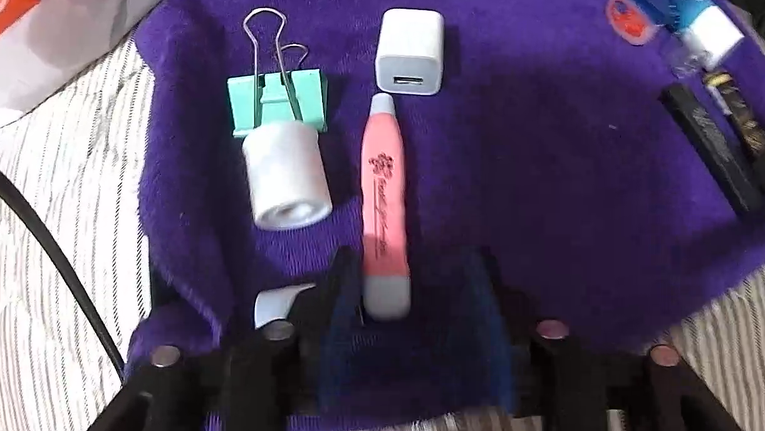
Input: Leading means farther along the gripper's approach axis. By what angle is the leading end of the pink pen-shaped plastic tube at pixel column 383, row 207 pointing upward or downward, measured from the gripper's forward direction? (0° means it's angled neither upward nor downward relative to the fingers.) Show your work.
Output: Ends: upper column 380, row 93; lower column 389, row 320
Axis, lower to upper (right, down, forward): (-0.03, -0.95, 0.31)
Fingers: (0.07, -0.40, 0.91)
Result: 48° upward
